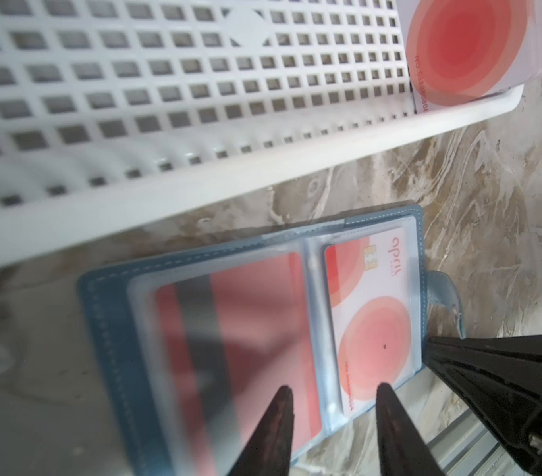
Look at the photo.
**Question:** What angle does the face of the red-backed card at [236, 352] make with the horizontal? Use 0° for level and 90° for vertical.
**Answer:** 2°

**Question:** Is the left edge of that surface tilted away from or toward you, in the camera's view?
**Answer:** toward

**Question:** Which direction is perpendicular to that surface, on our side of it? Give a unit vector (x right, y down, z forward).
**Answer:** x=0.33, y=0.05, z=-0.94

